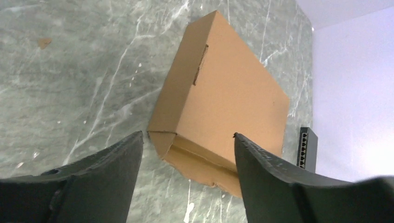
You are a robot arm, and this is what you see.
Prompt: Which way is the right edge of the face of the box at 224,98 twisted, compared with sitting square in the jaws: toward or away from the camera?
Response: away

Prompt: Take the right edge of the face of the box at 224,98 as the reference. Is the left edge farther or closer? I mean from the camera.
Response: closer

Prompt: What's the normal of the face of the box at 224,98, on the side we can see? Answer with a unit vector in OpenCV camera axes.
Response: x=0.70, y=-0.04, z=-0.72

